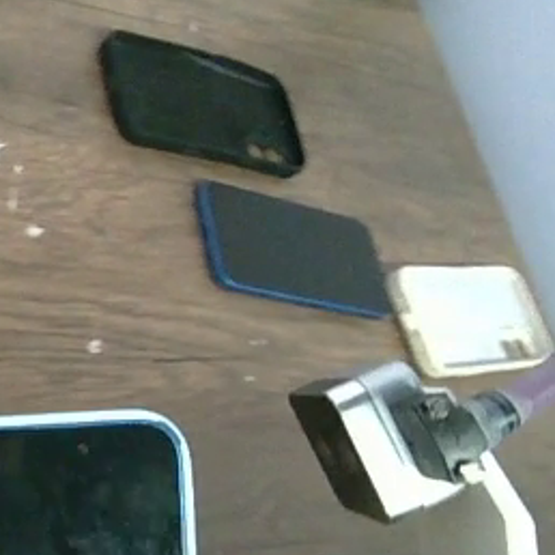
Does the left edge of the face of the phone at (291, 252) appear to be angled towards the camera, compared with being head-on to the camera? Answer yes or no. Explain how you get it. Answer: Normal (right, down, forward): (0.72, -0.43, -0.55)
Result: yes
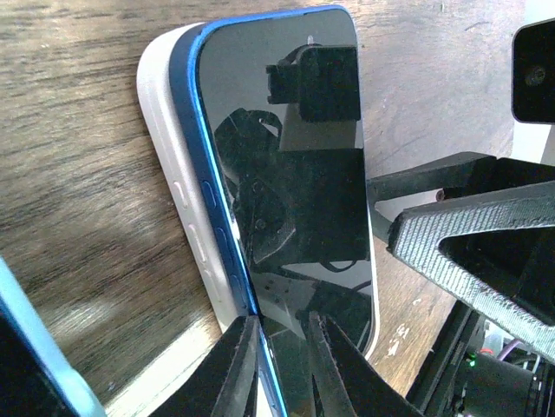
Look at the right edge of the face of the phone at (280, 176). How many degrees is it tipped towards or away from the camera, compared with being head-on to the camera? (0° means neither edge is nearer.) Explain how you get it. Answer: Normal (right, down, forward): (0.71, 0.09, -0.69)
Result: 46° away from the camera
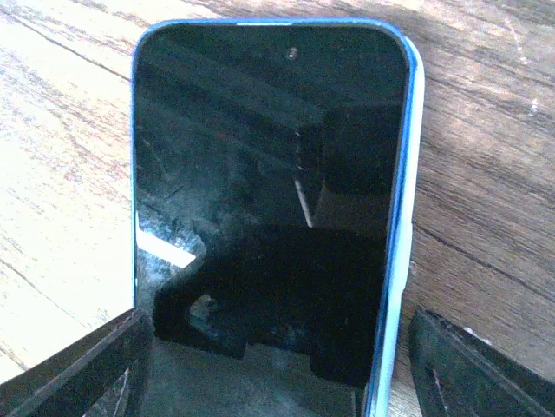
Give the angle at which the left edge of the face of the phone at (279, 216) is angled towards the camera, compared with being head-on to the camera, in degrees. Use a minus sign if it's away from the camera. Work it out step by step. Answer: Normal (right, down, forward): (-0.25, 0.16, -0.96)
Result: -14
